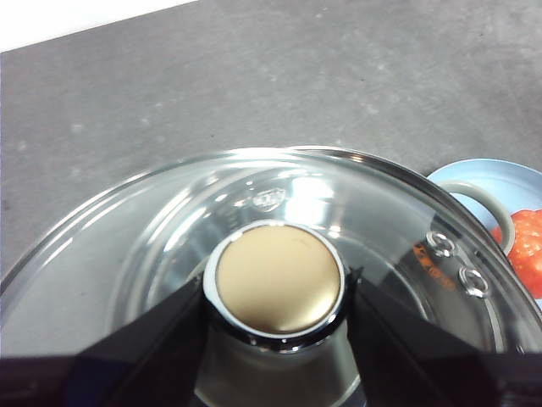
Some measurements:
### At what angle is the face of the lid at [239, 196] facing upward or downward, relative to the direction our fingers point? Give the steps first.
Normal (right, down, forward): x=-0.04, y=-0.42, z=-0.91
Fingers: x=0.02, y=-0.35, z=0.94
Result: 45° up

